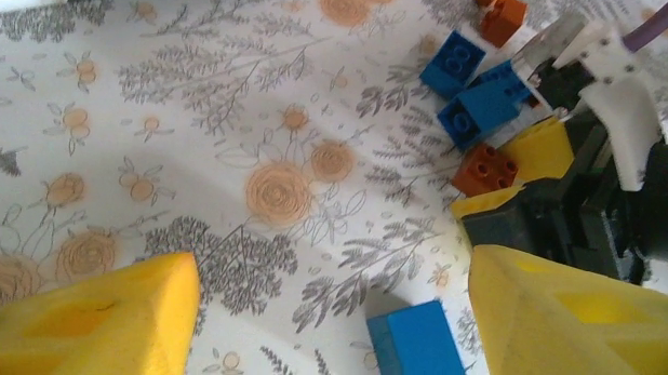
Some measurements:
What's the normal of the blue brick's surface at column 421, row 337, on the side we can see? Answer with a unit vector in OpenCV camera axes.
x=0.26, y=-0.37, z=-0.89
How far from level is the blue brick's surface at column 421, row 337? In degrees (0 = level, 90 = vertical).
2 degrees
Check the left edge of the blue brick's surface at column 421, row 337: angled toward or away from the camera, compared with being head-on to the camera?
toward the camera
